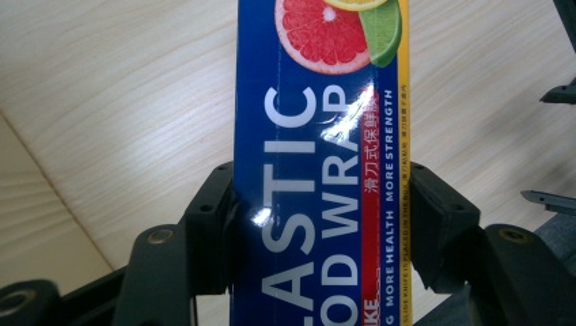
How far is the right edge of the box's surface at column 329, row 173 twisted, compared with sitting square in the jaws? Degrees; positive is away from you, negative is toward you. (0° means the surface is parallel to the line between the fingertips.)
1
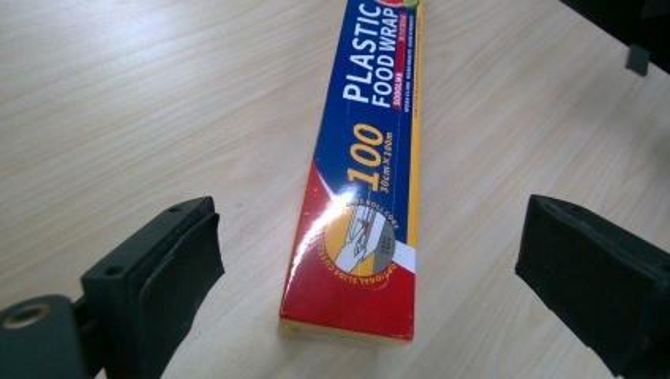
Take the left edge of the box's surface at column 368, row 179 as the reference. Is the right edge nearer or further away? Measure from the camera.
further away
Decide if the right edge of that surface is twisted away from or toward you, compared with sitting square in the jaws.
away
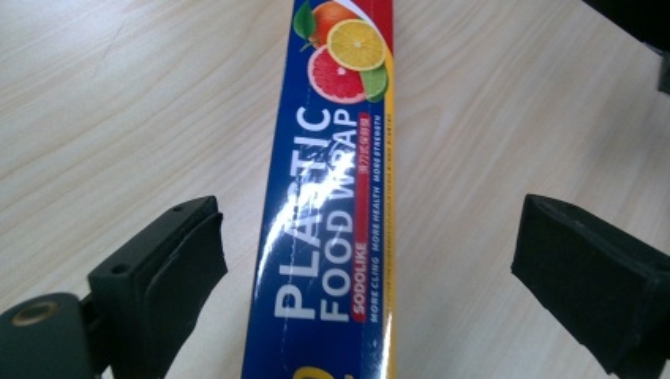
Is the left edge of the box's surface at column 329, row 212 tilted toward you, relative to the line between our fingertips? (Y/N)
Y
